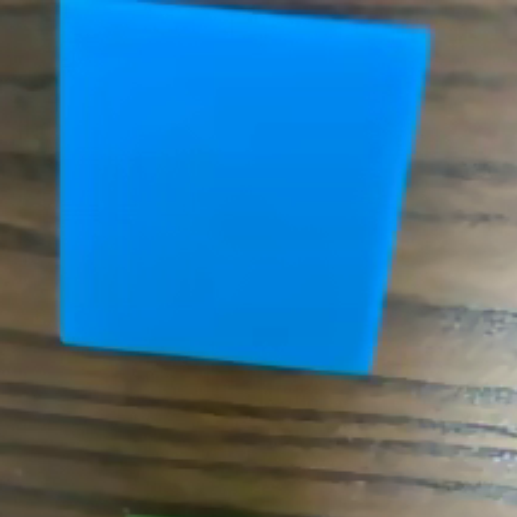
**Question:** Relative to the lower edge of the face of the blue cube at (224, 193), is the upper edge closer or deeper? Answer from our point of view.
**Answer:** Closer.

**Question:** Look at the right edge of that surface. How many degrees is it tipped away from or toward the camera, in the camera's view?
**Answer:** 4° toward.

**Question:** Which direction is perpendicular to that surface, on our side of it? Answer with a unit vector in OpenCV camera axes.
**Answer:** [-0.03, 0.23, -0.97]

